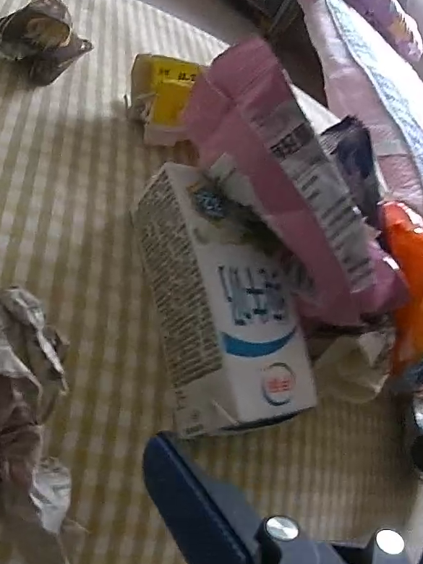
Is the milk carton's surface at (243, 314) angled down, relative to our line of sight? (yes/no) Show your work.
Normal (right, down, forward): (0.59, -0.43, -0.68)
Result: No.
